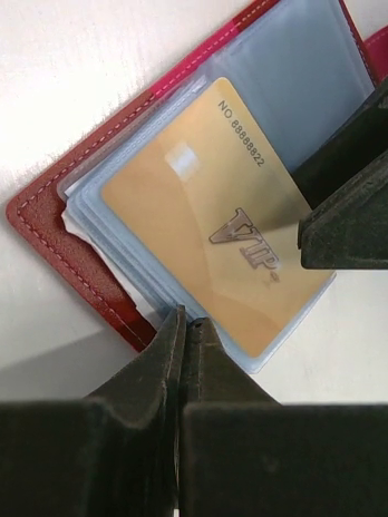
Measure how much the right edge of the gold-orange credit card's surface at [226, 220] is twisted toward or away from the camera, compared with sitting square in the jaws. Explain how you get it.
Normal (right, down, forward): (0.40, 0.14, -0.90)
Line between the fingertips: (1.00, 0.00, -0.05)
Result: 27° away.
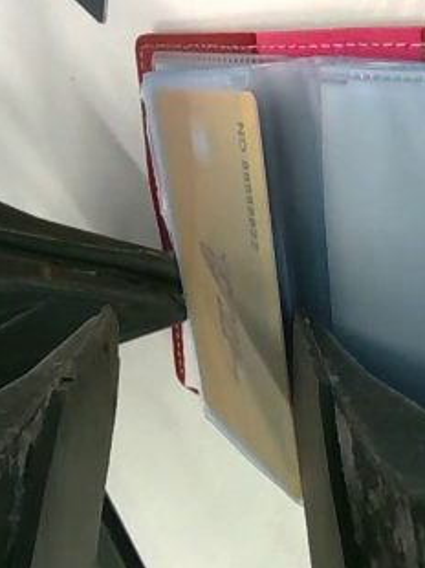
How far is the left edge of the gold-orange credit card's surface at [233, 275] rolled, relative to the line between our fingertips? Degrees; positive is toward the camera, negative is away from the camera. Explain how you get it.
Normal (right, down, forward): (-0.88, 0.27, -0.38)
Line between the fingertips: (1.00, -0.01, -0.03)
Result: -61
